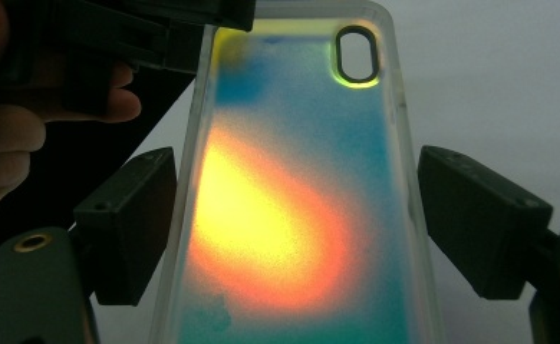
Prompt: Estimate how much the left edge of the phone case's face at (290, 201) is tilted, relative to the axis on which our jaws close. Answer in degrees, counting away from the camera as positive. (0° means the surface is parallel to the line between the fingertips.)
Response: 0

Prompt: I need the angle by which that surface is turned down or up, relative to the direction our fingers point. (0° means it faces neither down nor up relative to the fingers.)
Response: 43° up

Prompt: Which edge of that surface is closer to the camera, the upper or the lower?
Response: Lower

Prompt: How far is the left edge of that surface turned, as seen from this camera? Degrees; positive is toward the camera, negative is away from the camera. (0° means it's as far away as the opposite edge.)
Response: 3

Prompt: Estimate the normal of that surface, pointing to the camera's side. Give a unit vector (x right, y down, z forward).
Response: x=0.02, y=-0.43, z=-0.90

